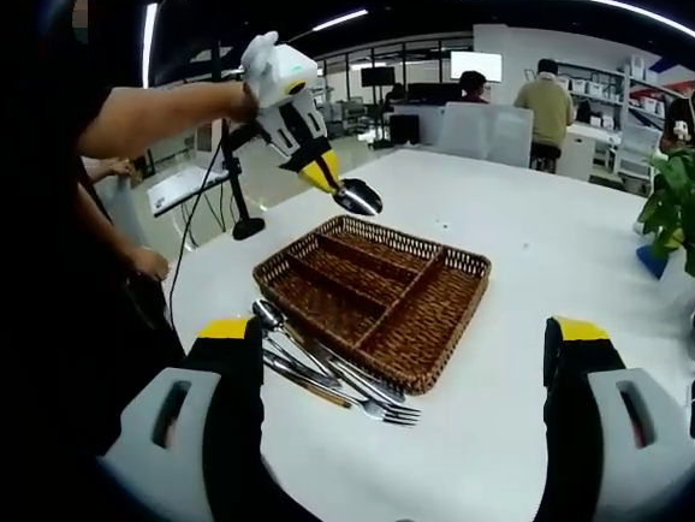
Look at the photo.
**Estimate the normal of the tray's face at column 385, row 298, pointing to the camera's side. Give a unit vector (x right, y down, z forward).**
x=-0.14, y=-0.77, z=-0.62

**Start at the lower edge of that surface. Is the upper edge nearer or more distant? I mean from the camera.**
more distant

